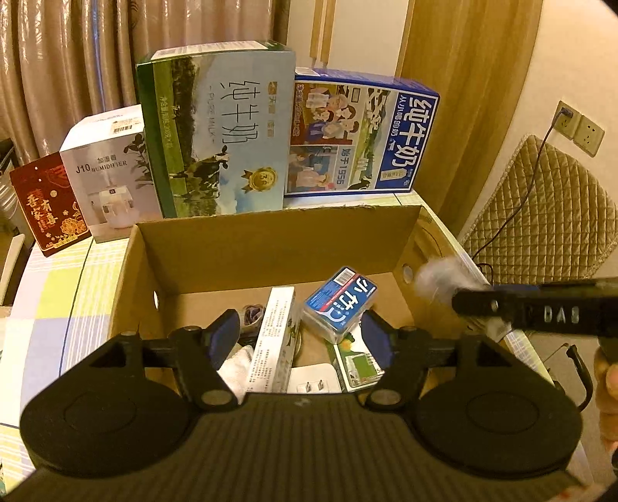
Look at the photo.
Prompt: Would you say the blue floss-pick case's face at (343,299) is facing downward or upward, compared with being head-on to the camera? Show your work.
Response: Normal (right, down, forward): x=0.11, y=-0.68, z=-0.73
Result: Up

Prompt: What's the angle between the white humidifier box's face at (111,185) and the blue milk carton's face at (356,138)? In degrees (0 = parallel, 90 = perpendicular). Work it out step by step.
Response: Normal (right, down, forward): x=0.34, y=0.71, z=-0.62
Other normal: x=0.24, y=0.71, z=-0.67
Result: 7 degrees

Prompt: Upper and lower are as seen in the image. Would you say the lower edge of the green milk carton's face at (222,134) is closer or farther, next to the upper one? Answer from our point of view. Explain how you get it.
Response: Normal (right, down, forward): x=0.36, y=0.72, z=-0.60
Result: Farther

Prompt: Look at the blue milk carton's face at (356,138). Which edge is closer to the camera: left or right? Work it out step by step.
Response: Normal (right, down, forward): x=0.24, y=0.71, z=-0.67
Result: Left

